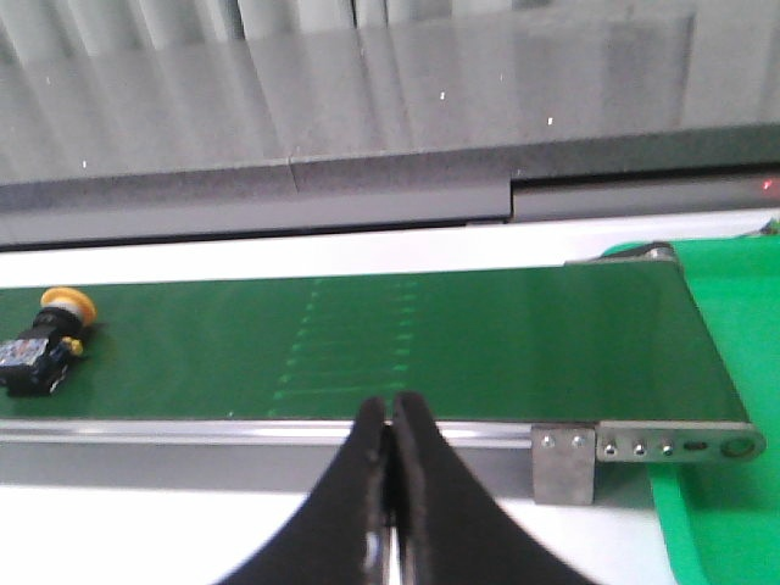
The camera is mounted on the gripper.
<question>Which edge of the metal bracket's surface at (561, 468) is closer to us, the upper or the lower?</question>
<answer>Upper</answer>
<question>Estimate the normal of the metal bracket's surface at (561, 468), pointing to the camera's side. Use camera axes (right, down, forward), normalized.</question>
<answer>x=-0.14, y=0.60, z=-0.79</answer>
